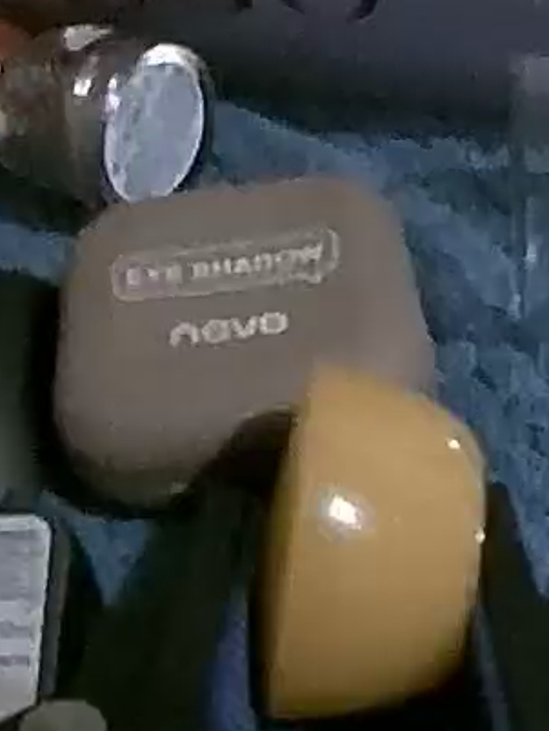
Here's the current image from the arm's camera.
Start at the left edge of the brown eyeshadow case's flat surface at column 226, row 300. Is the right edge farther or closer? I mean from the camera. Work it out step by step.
Normal (right, down, forward): (-0.12, -0.63, -0.77)
Result: closer
